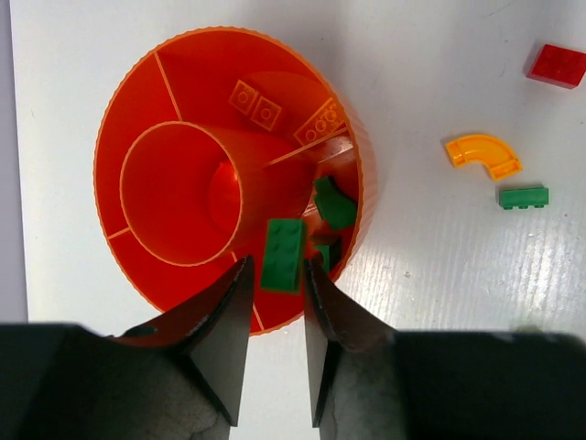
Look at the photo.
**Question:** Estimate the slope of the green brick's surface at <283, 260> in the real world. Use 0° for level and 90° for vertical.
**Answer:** 25°

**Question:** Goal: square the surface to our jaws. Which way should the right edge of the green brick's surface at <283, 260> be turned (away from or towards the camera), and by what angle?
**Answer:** Turn it away from the camera by 16°

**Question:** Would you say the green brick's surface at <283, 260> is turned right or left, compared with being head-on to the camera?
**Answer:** Left

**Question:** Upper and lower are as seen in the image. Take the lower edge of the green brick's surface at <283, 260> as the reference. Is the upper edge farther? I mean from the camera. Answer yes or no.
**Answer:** Yes

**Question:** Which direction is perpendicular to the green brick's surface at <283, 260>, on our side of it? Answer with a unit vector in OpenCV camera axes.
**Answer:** (-0.27, -0.28, -0.92)

